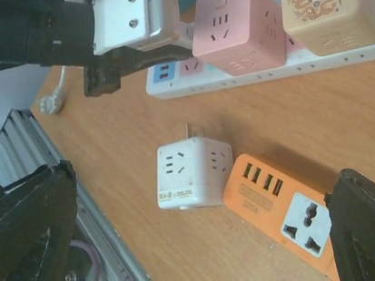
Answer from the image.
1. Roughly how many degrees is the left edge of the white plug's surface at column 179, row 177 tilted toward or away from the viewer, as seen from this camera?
43 deg away
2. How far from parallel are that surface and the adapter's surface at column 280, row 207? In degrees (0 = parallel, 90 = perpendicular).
0 deg
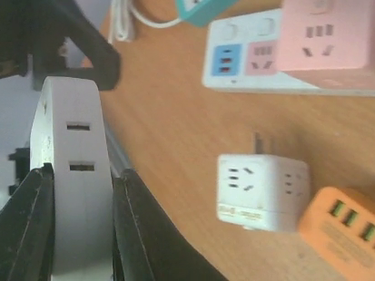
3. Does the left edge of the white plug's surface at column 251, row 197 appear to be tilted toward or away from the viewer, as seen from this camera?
away
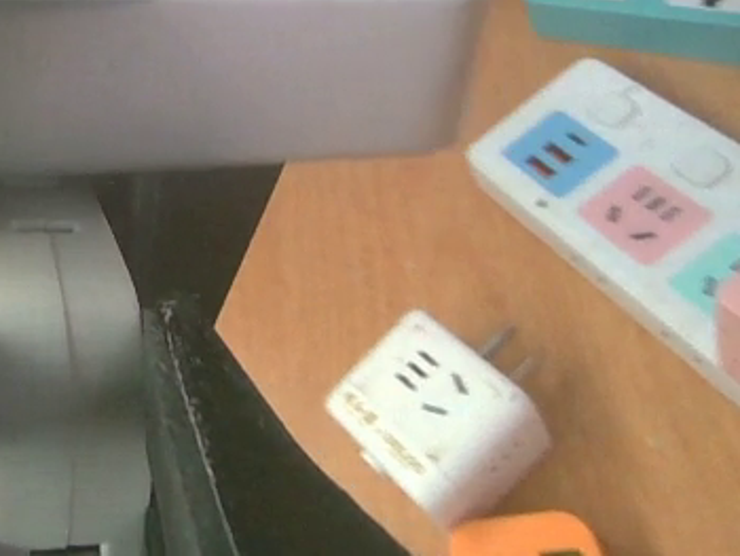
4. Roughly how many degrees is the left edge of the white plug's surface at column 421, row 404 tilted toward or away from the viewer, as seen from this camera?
11 deg away
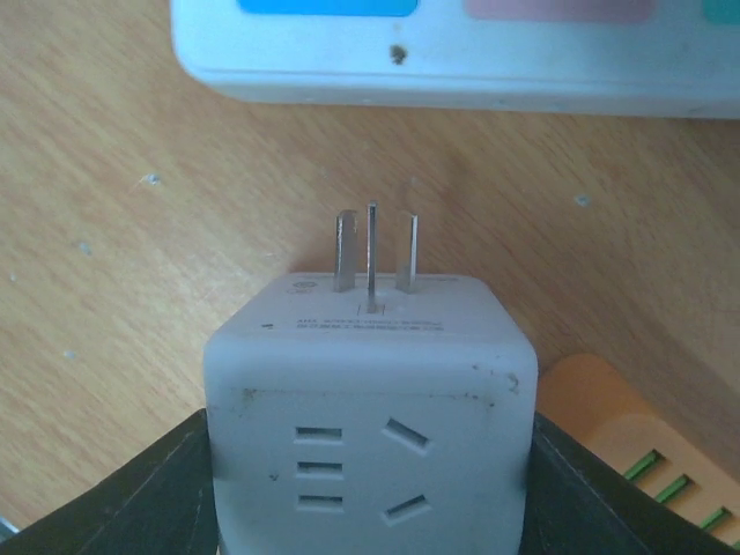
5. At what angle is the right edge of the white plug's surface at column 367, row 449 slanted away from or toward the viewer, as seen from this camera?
3 deg toward
